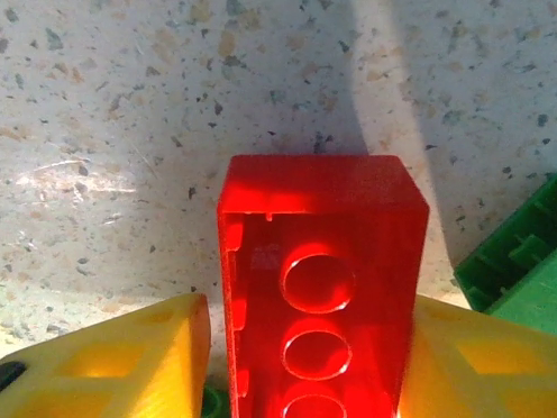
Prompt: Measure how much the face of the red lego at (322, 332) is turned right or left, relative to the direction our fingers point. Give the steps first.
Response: Normal (right, down, forward): x=-0.01, y=0.48, z=-0.88
Fingers: x=0.03, y=-0.55, z=0.83
Result: 1° right

